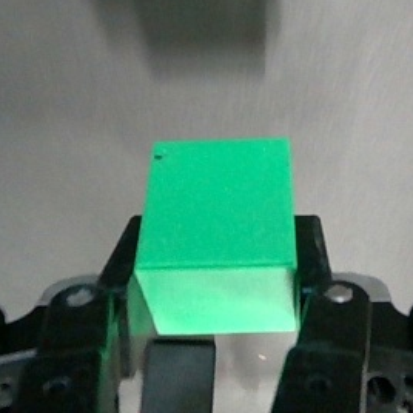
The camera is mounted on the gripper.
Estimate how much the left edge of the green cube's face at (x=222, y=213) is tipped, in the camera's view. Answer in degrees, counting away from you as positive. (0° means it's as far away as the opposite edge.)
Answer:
7
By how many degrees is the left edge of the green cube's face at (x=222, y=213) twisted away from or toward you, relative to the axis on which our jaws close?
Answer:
2° away
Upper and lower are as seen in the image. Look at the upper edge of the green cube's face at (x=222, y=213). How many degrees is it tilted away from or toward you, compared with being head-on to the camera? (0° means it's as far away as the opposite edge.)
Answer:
36° away
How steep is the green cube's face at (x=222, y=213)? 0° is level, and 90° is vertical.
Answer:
89°
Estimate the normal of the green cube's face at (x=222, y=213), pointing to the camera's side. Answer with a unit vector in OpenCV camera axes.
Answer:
[-0.11, -0.59, -0.80]
